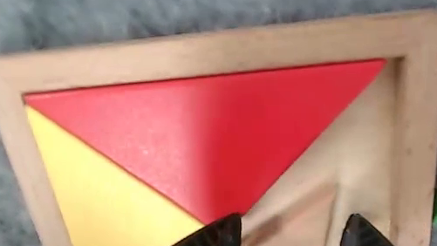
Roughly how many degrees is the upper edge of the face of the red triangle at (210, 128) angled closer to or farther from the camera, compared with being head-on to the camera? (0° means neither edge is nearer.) closer by 20 degrees
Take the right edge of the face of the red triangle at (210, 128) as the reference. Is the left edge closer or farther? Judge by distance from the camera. farther
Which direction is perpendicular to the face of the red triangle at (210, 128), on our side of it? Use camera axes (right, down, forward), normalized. [-0.12, 0.33, -0.94]
